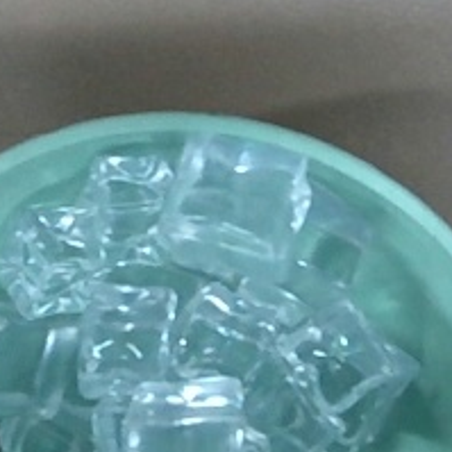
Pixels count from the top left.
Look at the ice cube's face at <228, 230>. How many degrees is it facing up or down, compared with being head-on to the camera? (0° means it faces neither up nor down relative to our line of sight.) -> 33° down.
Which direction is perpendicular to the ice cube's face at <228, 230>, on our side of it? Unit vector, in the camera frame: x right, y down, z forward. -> (-0.21, 0.52, -0.83)
